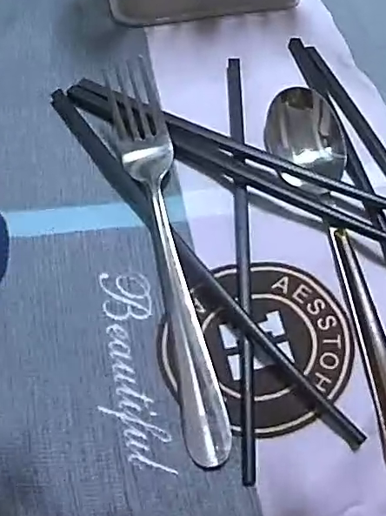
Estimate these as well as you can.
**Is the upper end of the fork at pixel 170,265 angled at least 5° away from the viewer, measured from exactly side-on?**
Yes.

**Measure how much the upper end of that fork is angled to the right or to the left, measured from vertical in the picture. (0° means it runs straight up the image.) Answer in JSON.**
{"direction": "left", "degrees": 12}

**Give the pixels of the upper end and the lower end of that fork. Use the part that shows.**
129,59 and 218,467

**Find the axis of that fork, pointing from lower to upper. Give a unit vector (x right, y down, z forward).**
x=-0.21, y=-0.90, z=0.39

